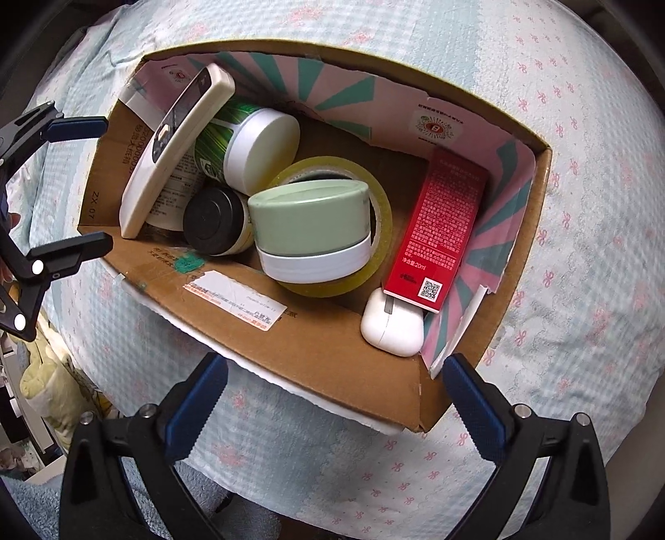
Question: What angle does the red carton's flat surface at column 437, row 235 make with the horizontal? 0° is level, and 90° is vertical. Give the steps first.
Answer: Normal (right, down, forward): x=-0.17, y=0.07, z=-0.98
Up: x=-0.18, y=0.05, z=-0.98
Result: 1 deg

